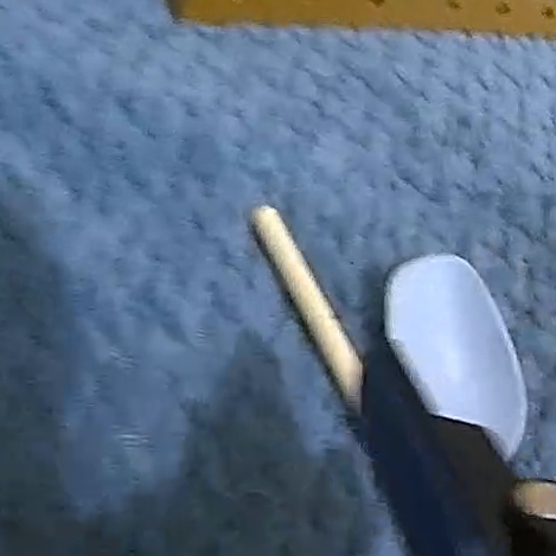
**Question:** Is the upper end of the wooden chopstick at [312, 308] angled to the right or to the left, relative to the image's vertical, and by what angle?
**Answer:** 29 degrees left.

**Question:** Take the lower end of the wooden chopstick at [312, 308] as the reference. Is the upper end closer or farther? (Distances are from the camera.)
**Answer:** Farther.

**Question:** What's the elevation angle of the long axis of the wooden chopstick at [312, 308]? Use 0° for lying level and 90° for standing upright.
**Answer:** 0 degrees.

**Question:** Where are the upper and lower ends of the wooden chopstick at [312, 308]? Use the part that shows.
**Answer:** [256, 207] and [366, 409]

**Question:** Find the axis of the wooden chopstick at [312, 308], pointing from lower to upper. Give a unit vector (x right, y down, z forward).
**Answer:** [-0.46, -0.85, 0.25]

